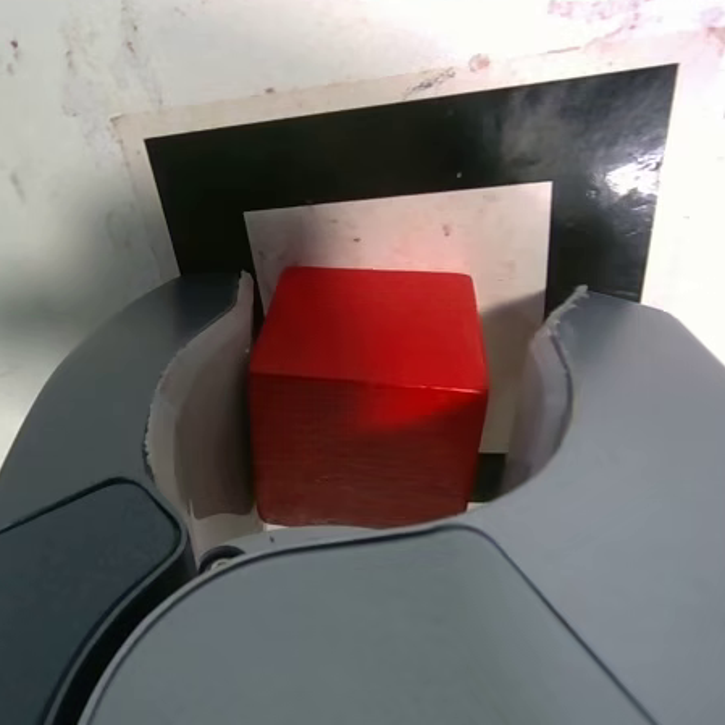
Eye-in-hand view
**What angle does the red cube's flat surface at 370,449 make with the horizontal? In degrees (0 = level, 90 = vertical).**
6 degrees.

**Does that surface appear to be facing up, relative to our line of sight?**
No.

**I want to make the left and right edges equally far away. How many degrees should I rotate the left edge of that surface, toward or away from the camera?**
Turn it toward the camera by 6 degrees.

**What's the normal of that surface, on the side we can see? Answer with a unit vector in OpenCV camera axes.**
(-0.08, 0.50, -0.86)

